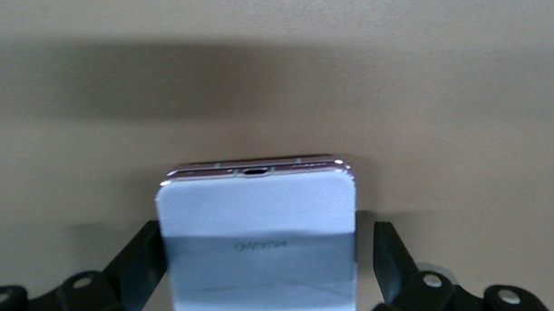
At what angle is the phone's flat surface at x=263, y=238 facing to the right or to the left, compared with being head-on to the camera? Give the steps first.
Normal (right, down, forward): x=0.04, y=0.36, z=-0.93
Result: 1° right.
